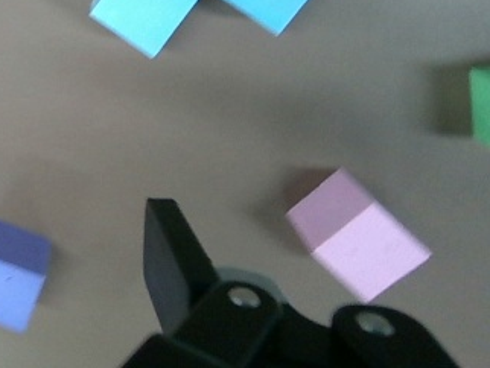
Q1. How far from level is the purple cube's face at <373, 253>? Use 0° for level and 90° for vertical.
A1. 1°

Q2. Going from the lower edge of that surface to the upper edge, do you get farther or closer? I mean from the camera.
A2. Closer

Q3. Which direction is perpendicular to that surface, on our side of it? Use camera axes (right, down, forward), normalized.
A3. (0.20, 0.42, -0.89)

